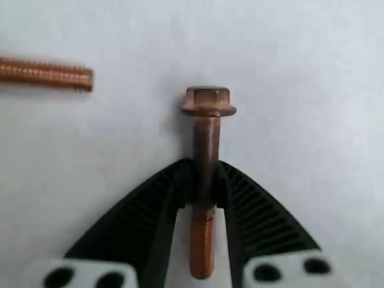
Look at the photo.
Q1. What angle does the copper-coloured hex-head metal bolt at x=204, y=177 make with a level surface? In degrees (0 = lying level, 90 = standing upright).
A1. 5°

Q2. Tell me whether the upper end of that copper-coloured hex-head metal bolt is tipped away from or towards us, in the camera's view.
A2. towards

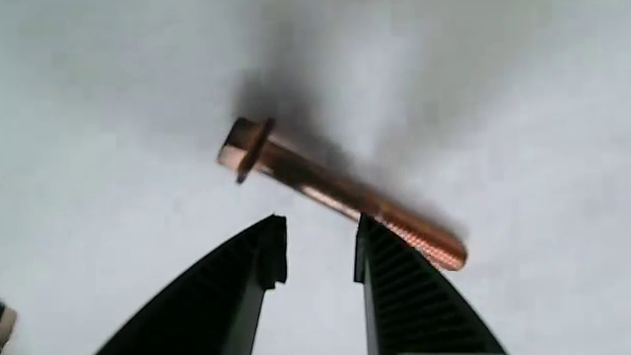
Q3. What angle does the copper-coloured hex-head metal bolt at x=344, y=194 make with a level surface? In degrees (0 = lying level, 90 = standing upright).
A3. 0°

